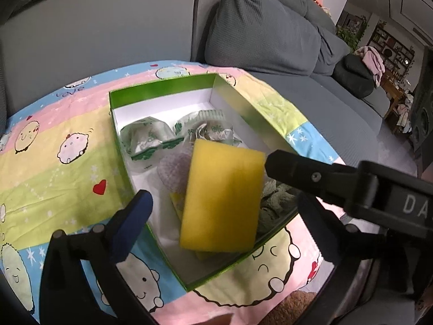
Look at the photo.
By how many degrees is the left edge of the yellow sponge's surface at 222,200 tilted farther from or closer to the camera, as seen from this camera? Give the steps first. Normal (right, down, forward): (0.21, -0.14, -0.97)
Result: 14 degrees closer
